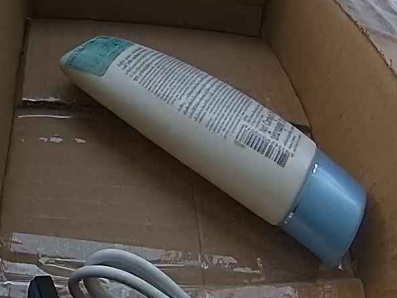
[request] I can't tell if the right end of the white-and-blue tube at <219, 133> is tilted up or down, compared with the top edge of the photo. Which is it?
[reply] Down.
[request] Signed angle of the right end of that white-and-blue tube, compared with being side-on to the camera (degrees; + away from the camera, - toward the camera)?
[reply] -10
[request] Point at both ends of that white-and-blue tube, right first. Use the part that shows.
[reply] <352, 244> and <70, 39>
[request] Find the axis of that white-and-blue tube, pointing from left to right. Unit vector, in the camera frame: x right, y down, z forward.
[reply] (0.81, 0.56, -0.17)
